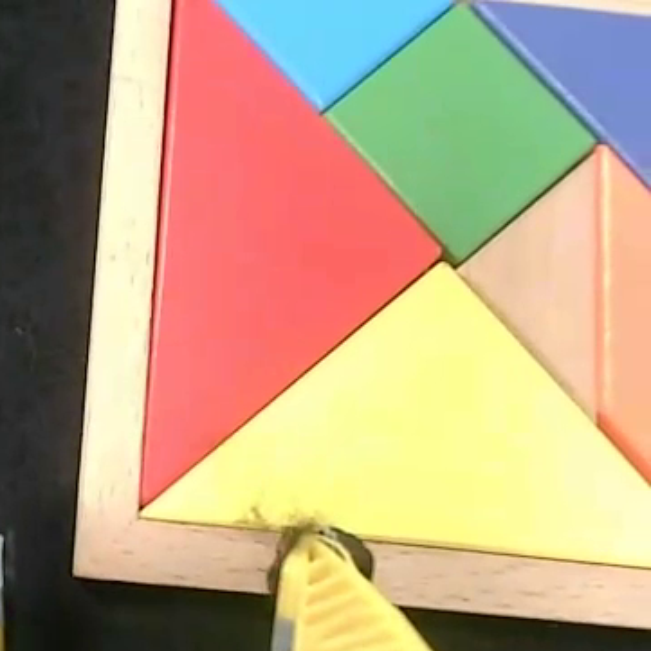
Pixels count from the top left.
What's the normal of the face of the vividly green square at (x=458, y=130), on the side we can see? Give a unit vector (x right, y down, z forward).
x=0.28, y=-0.22, z=-0.93

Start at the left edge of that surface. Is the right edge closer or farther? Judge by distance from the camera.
farther

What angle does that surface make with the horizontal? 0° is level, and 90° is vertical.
1 degree

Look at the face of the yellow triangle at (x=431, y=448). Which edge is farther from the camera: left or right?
right

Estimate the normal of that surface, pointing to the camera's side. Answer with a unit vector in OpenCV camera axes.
x=0.30, y=-0.22, z=-0.93

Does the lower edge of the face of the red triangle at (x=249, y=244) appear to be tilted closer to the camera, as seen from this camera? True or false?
true

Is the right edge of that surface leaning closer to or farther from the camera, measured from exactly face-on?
farther

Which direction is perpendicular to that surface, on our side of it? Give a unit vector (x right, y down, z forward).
x=0.31, y=-0.23, z=-0.92

